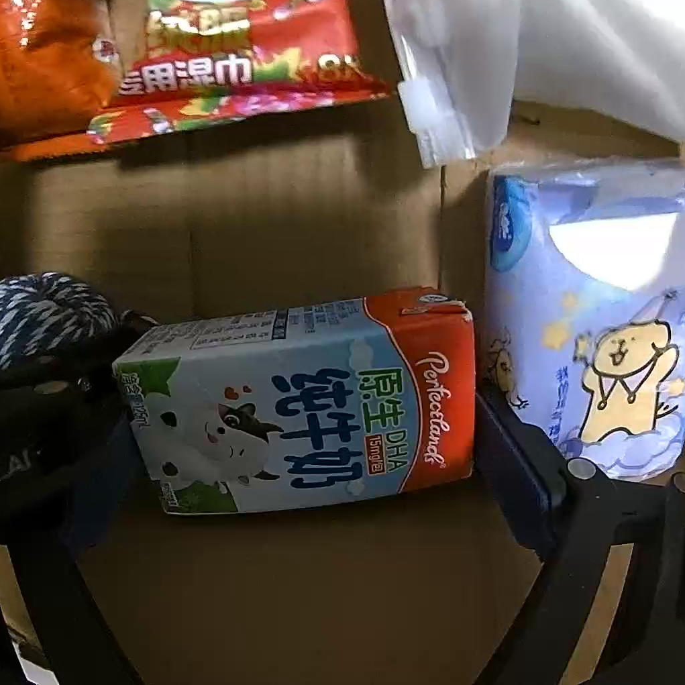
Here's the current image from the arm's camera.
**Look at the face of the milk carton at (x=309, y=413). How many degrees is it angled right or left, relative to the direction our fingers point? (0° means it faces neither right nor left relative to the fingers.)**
1° left

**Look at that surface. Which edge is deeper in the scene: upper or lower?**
the lower edge

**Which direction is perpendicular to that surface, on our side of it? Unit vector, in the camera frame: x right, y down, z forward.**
[0.06, 0.39, -0.92]

